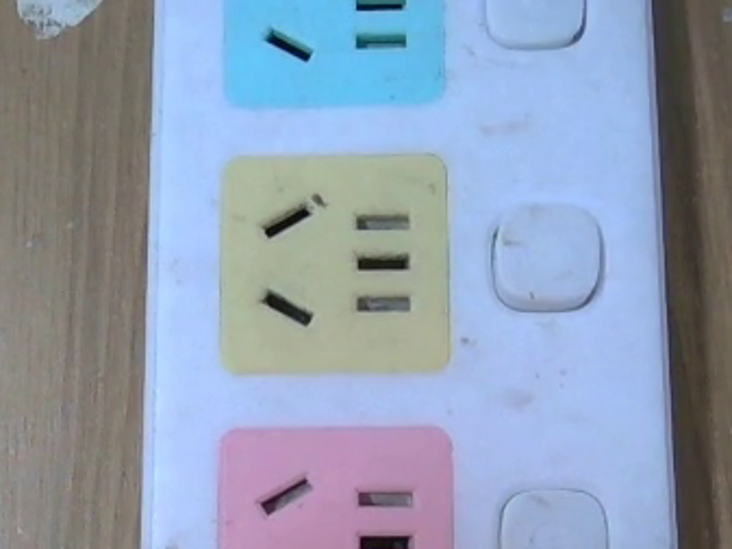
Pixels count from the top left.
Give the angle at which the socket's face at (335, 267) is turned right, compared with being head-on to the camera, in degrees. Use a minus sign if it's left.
-2
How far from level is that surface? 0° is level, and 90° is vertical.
1°
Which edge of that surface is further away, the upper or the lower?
the upper edge
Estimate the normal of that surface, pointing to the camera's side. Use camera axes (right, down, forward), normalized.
x=0.00, y=-0.39, z=-0.92
